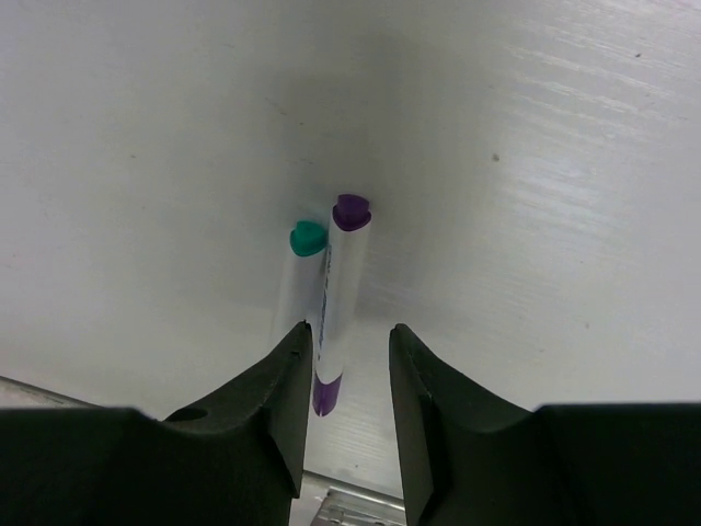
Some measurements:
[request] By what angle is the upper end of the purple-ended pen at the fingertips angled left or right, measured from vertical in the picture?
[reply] right by 9 degrees
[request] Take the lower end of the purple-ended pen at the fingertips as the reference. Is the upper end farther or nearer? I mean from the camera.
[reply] nearer
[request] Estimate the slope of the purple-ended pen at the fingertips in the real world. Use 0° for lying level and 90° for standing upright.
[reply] 2 degrees
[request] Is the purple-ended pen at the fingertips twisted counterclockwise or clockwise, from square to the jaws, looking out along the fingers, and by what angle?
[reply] clockwise by 8 degrees
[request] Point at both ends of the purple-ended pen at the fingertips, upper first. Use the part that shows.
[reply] (354, 195) and (321, 416)
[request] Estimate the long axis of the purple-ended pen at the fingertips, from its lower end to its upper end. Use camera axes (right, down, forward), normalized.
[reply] [0.12, -0.77, -0.63]
